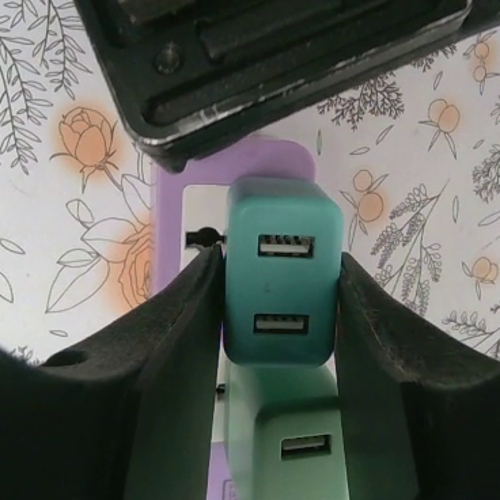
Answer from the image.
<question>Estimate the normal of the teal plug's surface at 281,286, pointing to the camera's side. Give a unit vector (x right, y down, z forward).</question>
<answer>x=0.01, y=0.28, z=-0.96</answer>
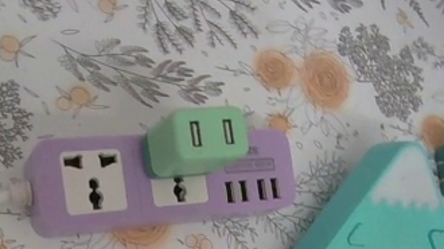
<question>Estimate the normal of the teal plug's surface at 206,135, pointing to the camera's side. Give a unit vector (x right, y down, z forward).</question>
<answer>x=0.46, y=-0.27, z=-0.84</answer>
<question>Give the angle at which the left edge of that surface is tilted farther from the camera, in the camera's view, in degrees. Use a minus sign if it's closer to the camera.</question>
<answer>-27</answer>
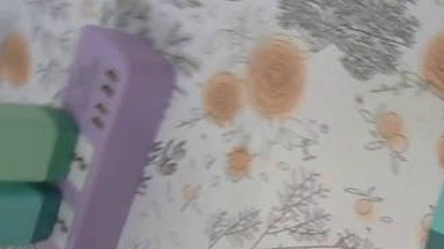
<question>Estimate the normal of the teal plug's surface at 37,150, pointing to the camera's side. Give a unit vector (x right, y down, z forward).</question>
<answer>x=0.56, y=0.47, z=-0.68</answer>
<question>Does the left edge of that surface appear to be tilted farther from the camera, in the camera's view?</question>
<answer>No</answer>
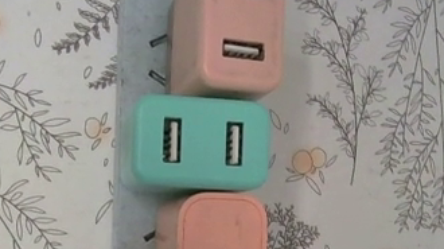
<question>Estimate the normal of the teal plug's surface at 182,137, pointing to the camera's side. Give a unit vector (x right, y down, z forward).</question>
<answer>x=0.28, y=-0.02, z=-0.96</answer>
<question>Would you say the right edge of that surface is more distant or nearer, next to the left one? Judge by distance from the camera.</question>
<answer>More distant</answer>
